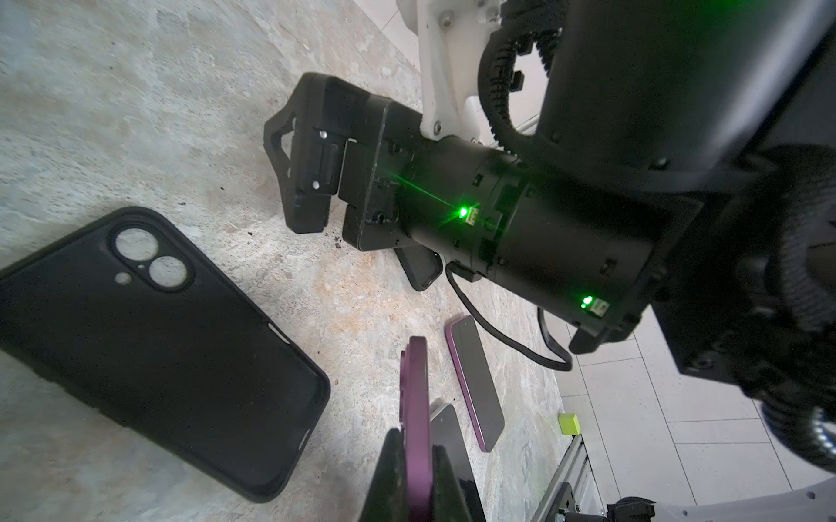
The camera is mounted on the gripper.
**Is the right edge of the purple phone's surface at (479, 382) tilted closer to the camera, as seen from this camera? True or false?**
False.

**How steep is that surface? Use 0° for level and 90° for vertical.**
2 deg.

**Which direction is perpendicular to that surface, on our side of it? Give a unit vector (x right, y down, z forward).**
(0.78, -0.32, -0.54)

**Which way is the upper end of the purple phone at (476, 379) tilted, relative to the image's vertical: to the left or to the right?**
Left.

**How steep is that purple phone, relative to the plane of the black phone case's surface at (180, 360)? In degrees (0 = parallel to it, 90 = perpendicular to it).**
1 deg.

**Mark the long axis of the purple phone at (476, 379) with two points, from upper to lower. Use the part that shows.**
(458, 318) and (498, 449)

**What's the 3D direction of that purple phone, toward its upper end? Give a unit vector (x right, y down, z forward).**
(-0.31, -0.95, 0.11)

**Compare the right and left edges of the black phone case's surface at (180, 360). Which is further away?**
Right.

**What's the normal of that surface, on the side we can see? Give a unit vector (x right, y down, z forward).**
(0.79, -0.33, -0.52)

